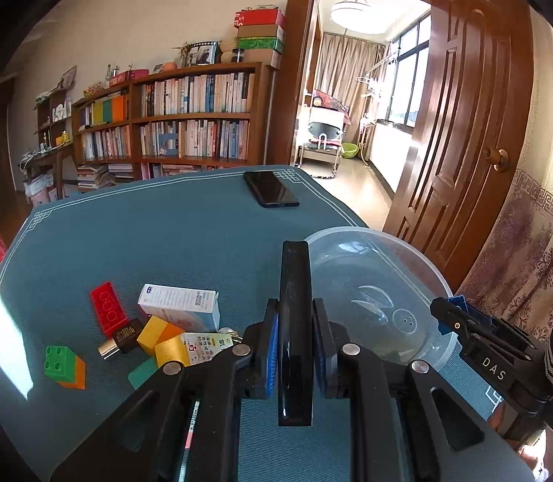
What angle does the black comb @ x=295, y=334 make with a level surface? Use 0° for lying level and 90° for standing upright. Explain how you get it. Ends: lower x=296, y=426; upper x=294, y=240
Axis, upper to lower (right, down, forward): [-0.04, 0.70, -0.71]
Up: [0.09, -0.79, -0.61]
Result: 7°
